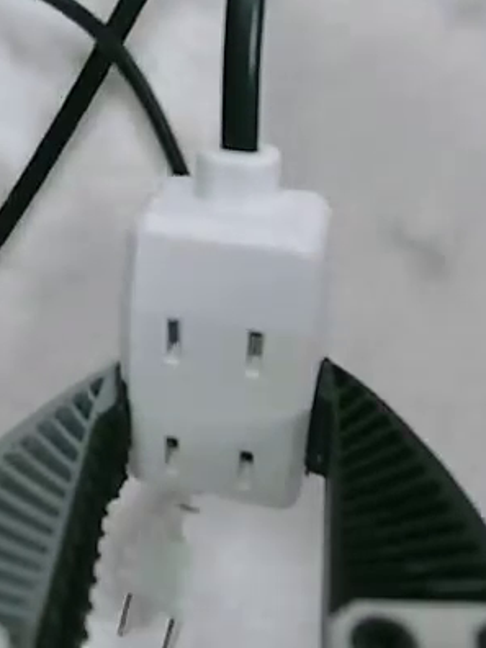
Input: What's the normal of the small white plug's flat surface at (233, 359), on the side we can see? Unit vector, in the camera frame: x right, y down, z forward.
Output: (-0.09, 0.44, -0.89)
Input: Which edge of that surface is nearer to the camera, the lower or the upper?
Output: upper
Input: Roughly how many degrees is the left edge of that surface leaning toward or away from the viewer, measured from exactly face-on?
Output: away by 7 degrees
